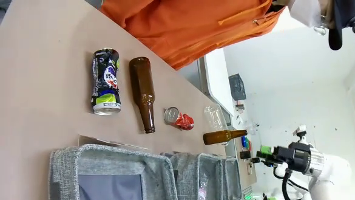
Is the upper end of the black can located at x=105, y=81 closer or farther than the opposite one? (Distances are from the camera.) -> farther
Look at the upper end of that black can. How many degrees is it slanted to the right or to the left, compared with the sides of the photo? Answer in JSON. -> {"direction": "left", "degrees": 2}
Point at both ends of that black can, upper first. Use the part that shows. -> x=105, y=48 and x=107, y=114
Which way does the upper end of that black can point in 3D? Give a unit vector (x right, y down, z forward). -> (-0.12, -0.96, 0.25)
